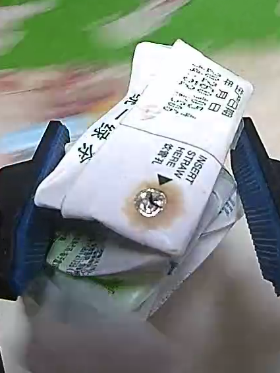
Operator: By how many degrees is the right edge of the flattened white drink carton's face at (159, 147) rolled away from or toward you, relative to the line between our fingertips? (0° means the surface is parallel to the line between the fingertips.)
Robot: away by 14°
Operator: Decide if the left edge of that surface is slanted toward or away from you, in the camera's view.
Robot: toward
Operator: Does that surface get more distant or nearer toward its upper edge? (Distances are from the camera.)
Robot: more distant
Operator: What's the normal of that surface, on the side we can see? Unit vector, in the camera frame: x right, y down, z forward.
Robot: (0.22, -0.41, -0.89)
